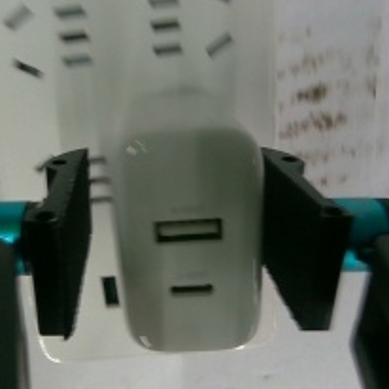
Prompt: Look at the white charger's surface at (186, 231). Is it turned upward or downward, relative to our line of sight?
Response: downward

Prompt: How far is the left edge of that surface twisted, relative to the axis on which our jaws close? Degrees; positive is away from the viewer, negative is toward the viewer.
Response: 3

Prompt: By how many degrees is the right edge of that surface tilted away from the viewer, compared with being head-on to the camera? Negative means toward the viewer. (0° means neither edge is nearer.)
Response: 5

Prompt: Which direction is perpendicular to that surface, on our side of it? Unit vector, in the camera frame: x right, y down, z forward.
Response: [0.10, 0.27, -0.96]

